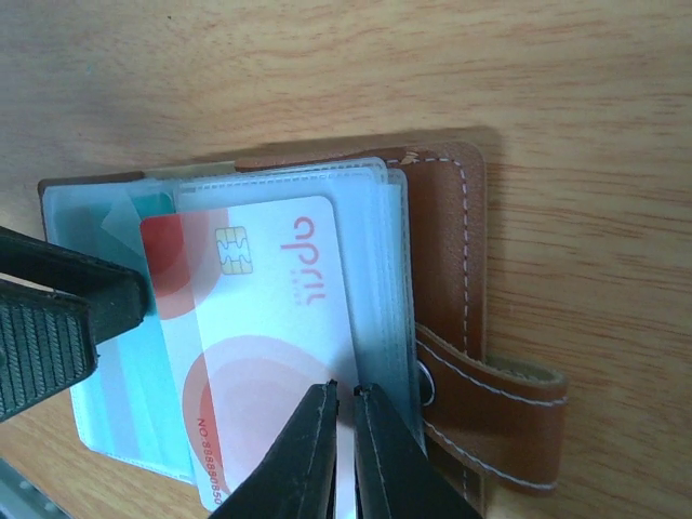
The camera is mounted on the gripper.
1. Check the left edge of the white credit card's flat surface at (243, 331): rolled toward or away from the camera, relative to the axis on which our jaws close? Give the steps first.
Normal (right, down, forward): [-0.40, 0.21, -0.89]
Line between the fingertips: [1.00, 0.00, 0.00]
Result: Away.
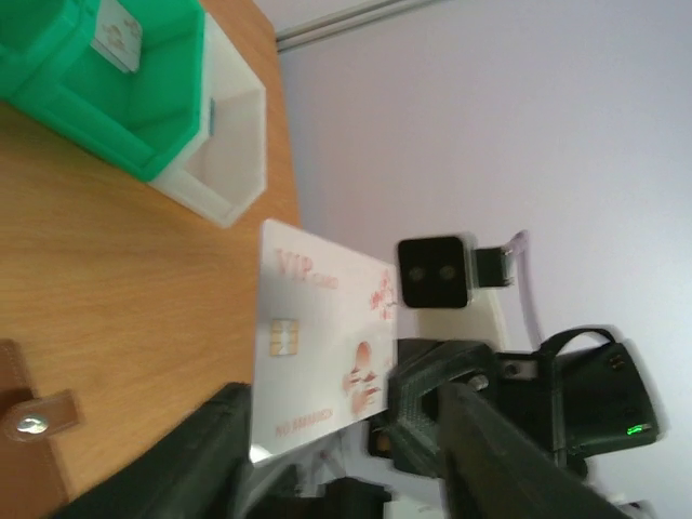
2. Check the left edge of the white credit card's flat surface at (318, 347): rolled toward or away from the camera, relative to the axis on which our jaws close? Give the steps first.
Normal (right, down, forward): [0.88, -0.02, -0.47]
Line between the fingertips: [1.00, 0.01, -0.01]
Result: Toward.
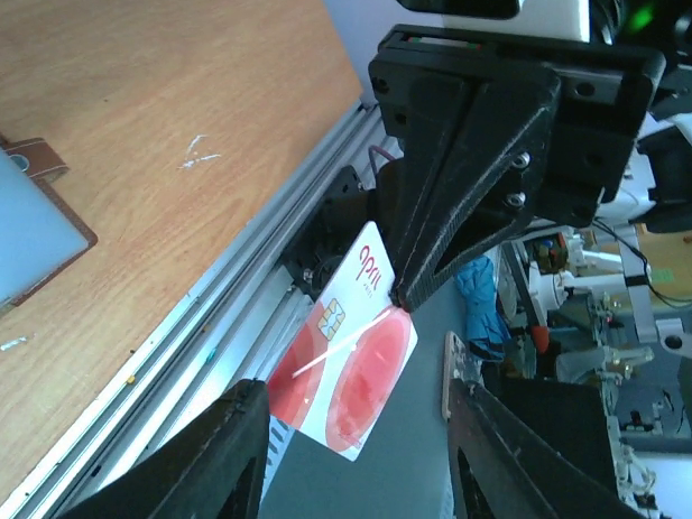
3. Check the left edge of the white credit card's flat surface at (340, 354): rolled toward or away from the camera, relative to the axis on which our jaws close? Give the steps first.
Normal (right, down, forward): [0.80, 0.27, -0.54]
Line between the fingertips: [1.00, 0.01, -0.03]
Result: Toward.
